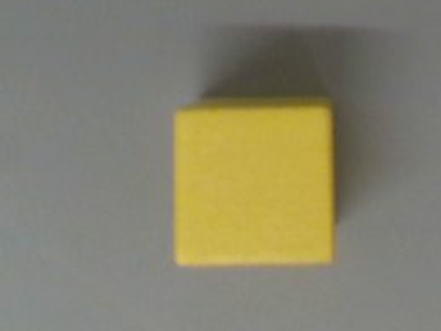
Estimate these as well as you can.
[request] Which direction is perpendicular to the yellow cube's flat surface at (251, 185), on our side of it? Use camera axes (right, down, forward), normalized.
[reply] [-0.11, 0.13, -0.99]
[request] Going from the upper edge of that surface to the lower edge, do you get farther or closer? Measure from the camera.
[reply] Farther.
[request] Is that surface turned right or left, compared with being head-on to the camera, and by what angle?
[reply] 5° left.
